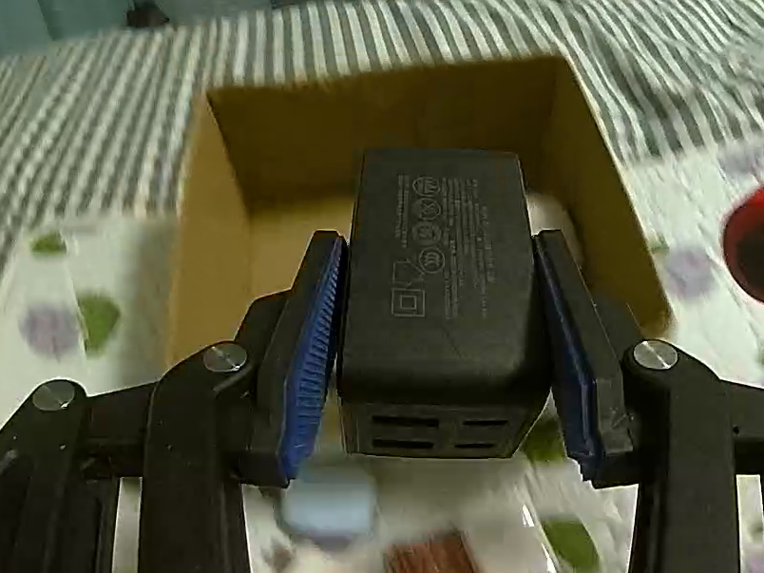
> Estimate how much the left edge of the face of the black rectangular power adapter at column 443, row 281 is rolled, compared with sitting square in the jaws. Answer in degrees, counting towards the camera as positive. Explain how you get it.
Normal (right, down, forward): [-0.04, -0.55, -0.83]
Line between the fingertips: [1.00, 0.02, -0.08]
Result: 1
